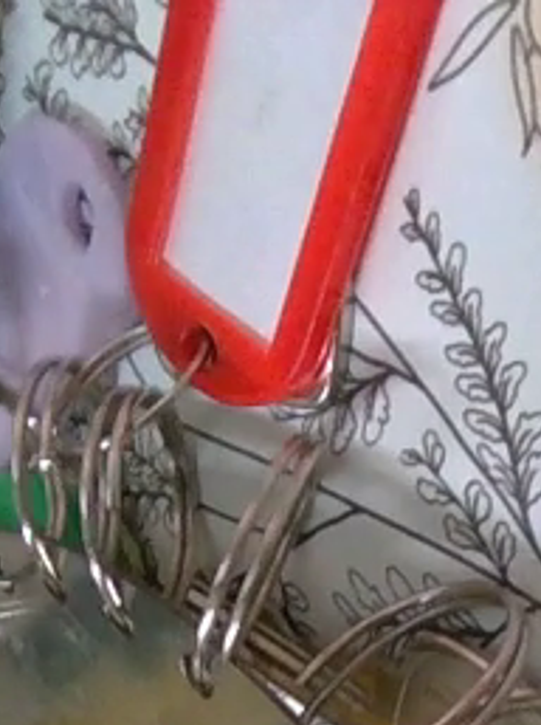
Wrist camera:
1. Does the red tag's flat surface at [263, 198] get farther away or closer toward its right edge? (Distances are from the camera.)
closer
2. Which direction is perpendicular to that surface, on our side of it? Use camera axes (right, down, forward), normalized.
x=-0.74, y=0.10, z=-0.67
